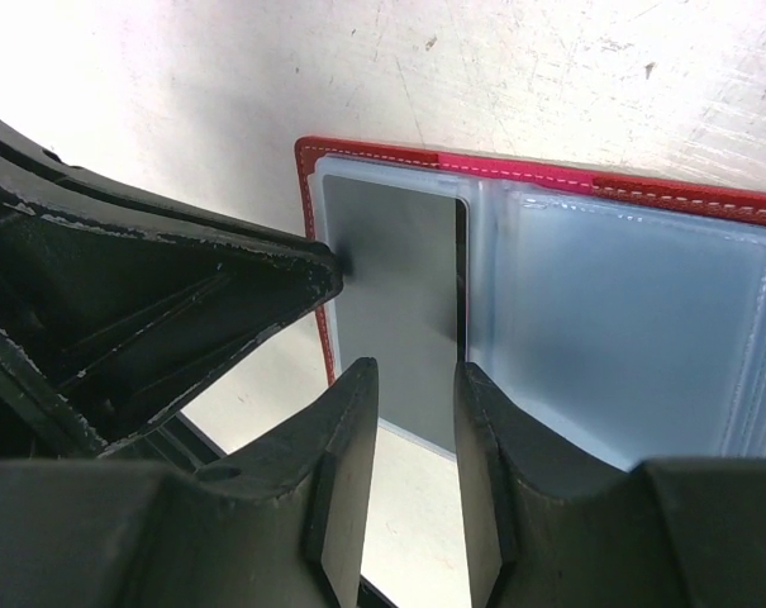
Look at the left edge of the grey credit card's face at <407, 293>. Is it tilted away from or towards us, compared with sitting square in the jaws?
Away

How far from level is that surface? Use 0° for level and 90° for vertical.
2 degrees

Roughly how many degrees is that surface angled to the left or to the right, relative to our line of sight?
Left by 41 degrees

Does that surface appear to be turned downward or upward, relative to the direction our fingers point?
Up

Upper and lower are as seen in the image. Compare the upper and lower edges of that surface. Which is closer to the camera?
Upper

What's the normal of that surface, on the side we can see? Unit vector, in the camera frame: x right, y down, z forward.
(-0.63, 0.39, -0.67)

